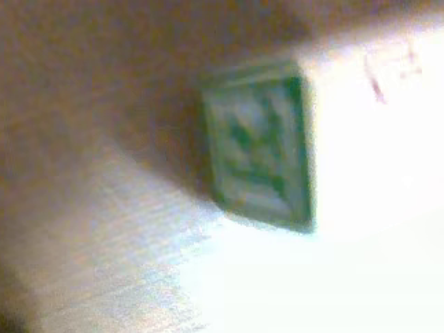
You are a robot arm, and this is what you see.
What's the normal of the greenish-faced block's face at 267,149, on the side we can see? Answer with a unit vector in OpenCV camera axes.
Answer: (-0.83, 0.25, -0.50)
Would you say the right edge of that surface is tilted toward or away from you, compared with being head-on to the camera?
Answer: Toward me
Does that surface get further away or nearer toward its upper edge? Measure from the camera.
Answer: Nearer
